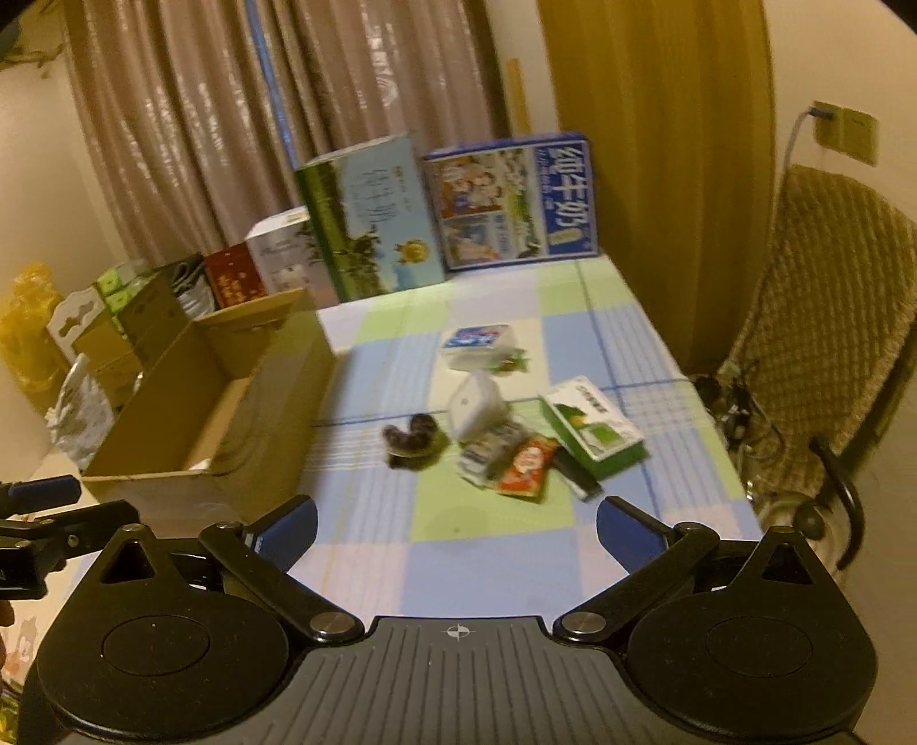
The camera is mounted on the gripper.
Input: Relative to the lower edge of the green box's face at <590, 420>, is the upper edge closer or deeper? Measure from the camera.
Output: Deeper.
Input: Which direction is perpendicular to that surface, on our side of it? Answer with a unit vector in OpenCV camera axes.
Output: (-0.22, -0.79, -0.57)
